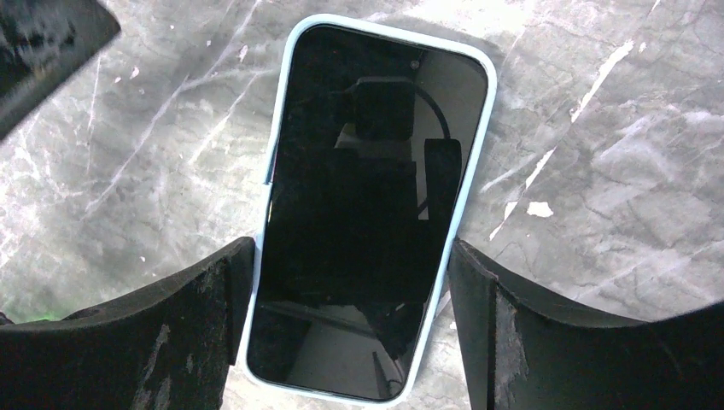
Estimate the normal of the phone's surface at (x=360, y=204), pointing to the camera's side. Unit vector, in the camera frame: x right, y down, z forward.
x=-0.06, y=0.25, z=-0.97

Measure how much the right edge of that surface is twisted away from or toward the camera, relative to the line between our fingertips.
toward by 2 deg

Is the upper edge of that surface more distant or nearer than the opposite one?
nearer

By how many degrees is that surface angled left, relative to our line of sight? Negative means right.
4

